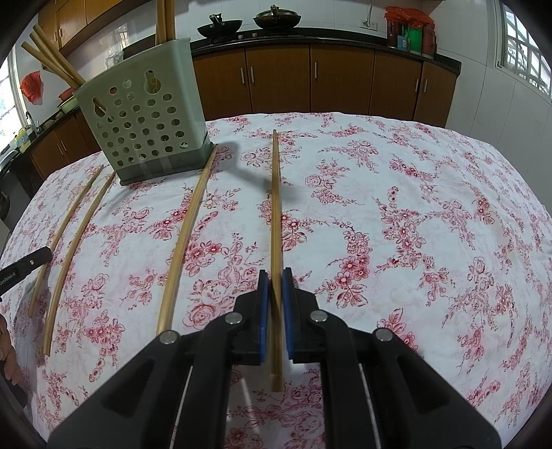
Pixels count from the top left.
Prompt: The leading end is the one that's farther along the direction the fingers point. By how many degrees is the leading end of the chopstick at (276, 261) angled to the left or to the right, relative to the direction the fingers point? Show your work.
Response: Ends: upper (275, 129); lower (276, 391)
Axis, lower to upper (right, down, forward): [0.00, -0.76, 0.65]
Fingers: [-0.01, -0.25, 0.97]
Result: 0°

